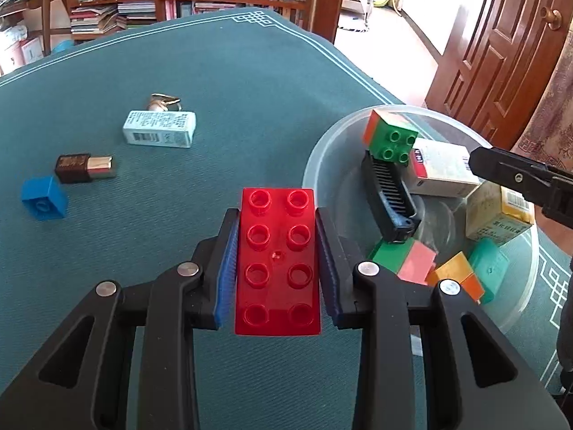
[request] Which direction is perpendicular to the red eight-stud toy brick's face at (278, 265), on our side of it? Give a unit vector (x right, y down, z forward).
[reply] (0.07, -0.35, -0.94)
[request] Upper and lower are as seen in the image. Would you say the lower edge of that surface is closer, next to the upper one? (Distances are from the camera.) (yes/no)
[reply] yes
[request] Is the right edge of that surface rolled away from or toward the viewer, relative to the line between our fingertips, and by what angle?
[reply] 1° away from the viewer
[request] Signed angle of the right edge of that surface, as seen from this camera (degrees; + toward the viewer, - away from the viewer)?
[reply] -2
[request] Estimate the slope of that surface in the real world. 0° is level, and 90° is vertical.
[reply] 11°
